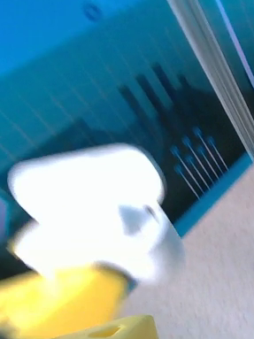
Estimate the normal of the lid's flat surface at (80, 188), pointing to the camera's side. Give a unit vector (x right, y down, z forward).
x=-0.47, y=0.23, z=-0.85
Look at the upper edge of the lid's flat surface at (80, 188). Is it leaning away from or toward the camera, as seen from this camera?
toward the camera
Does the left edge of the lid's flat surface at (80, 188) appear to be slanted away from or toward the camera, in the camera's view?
away from the camera
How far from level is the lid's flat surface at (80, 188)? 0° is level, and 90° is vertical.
67 degrees
